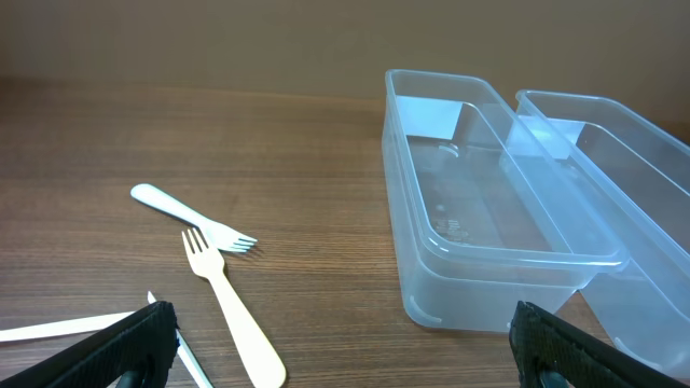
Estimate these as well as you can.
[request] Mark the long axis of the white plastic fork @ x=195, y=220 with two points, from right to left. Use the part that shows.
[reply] x=250, y=251 and x=134, y=185
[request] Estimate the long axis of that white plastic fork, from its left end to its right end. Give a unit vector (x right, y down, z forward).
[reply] [0.86, 0.37, -0.35]
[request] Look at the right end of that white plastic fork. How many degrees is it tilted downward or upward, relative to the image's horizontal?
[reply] 30° down
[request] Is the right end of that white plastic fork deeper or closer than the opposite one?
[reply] Closer
